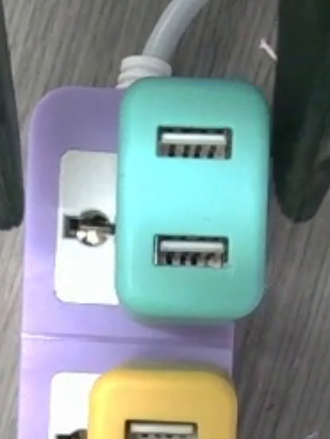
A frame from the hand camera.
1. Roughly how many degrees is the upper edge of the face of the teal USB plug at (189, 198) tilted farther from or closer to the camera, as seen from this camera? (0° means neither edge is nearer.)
8 degrees farther from the camera.
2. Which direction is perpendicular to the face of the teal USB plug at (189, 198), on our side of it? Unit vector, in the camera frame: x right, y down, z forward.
[-0.02, -0.11, -0.99]
